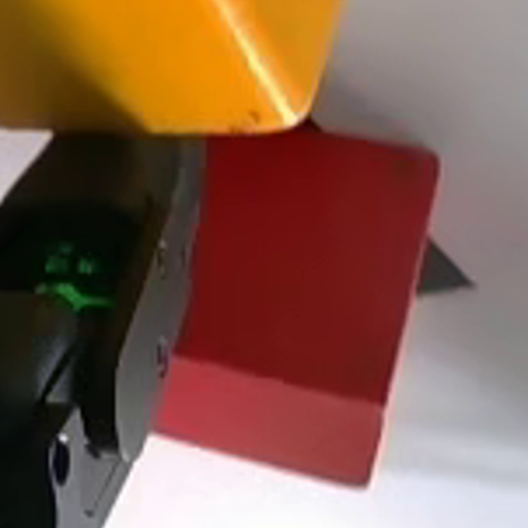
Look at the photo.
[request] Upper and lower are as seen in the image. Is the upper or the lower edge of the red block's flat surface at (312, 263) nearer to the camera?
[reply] Lower
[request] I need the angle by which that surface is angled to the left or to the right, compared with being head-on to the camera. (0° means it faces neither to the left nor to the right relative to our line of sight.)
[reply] 2° right
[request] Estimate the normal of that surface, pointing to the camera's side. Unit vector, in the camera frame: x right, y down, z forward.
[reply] x=0.00, y=-0.43, z=-0.90
